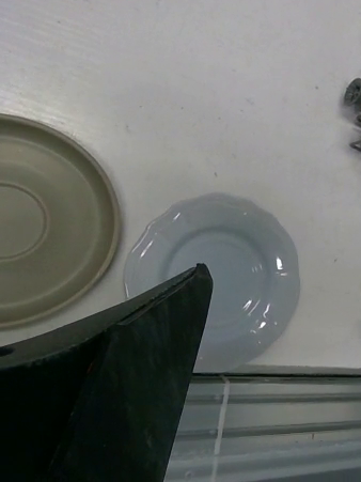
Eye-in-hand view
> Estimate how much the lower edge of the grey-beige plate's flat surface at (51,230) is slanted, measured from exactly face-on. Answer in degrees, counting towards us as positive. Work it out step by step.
Normal (right, down, forward): x=0.22, y=-0.01, z=-0.98
Result: 2
